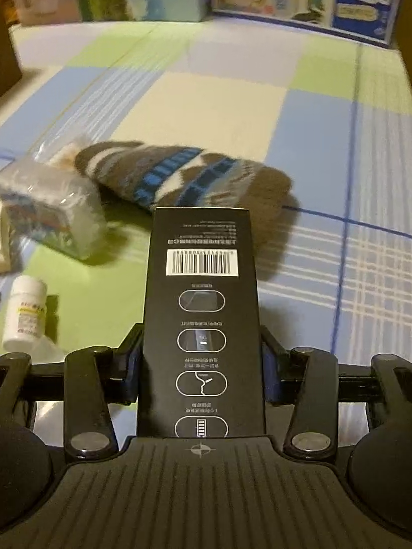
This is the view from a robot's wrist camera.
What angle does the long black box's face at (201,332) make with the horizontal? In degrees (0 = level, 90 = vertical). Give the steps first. Normal (right, down, forward): [0.00, -0.51, -0.86]
Up: [-0.02, -0.50, -0.87]
Result: 2°
